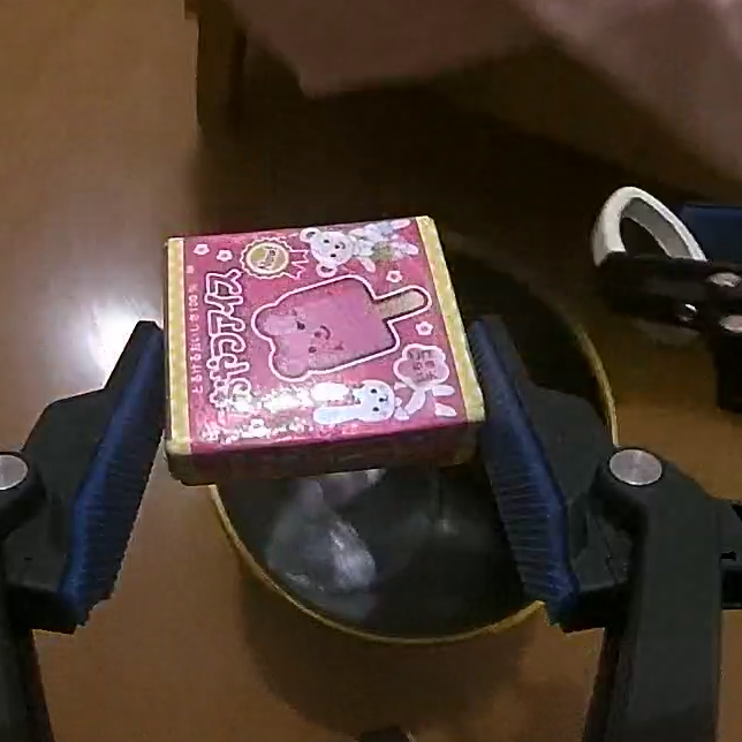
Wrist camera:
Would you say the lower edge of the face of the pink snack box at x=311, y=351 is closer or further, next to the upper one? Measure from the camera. Closer.
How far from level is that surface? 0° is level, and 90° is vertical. 14 degrees.
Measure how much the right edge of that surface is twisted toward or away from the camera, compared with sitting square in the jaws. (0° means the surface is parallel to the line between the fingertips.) 1 degree toward.
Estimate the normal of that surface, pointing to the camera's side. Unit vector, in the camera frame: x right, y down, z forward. [0.06, -0.42, -0.90]
